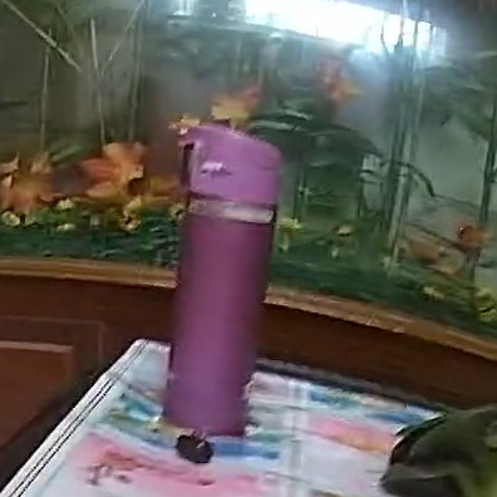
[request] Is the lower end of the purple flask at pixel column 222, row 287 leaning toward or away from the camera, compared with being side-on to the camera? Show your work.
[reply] Ends: lower column 199, row 450; upper column 243, row 126
Axis, upper to lower (right, down, forward): (-0.15, 0.98, 0.10)
Result: away from the camera
